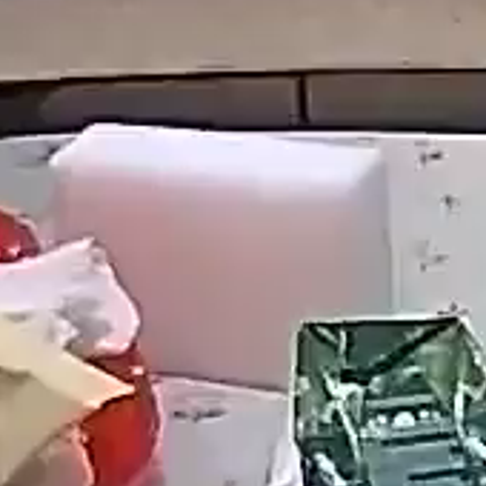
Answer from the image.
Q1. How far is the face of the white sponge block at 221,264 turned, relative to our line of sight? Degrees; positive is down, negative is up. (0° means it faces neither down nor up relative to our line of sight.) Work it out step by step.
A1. Normal (right, down, forward): [-0.45, 0.39, -0.80]
Result: 27

